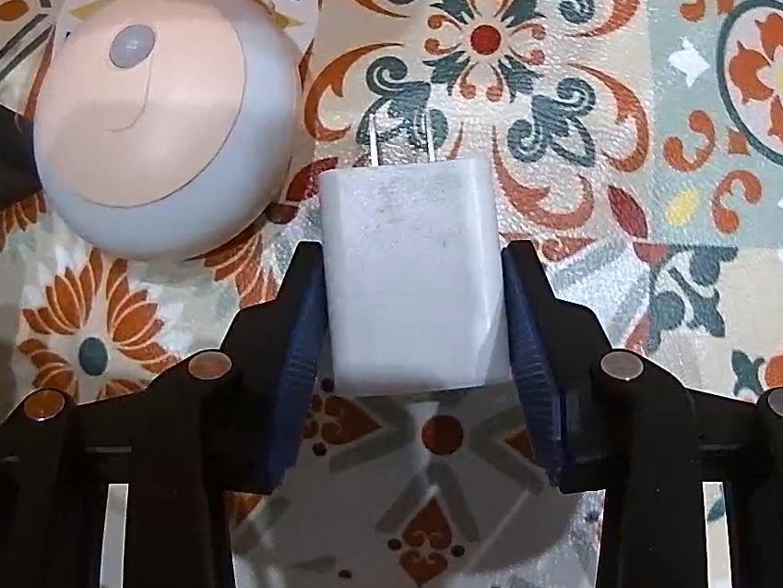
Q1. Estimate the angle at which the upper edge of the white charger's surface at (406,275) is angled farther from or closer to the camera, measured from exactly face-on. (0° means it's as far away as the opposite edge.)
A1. 2° farther from the camera.

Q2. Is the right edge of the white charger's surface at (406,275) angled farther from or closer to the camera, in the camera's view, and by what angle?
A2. 2° closer to the camera.

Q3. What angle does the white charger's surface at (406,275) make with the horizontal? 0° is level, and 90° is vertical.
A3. 3°.

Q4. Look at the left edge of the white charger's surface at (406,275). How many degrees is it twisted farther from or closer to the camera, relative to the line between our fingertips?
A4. 2° farther from the camera.

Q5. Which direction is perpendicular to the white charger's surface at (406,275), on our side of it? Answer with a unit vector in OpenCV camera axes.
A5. [-0.07, 0.00, -1.00]

